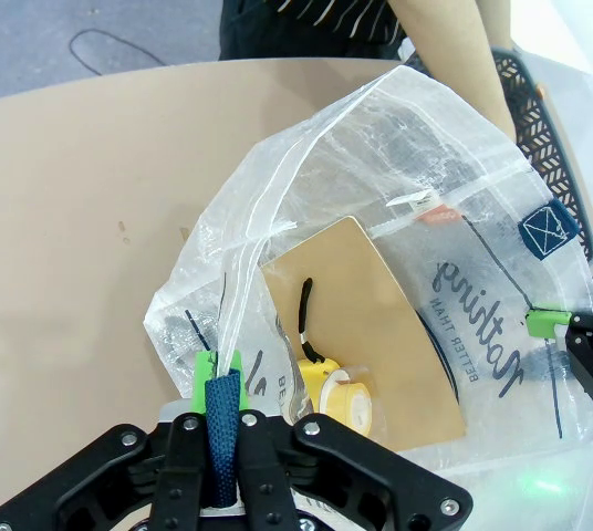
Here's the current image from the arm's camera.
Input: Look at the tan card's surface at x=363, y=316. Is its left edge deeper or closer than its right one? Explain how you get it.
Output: Normal (right, down, forward): x=-0.33, y=0.38, z=-0.87
Result: deeper
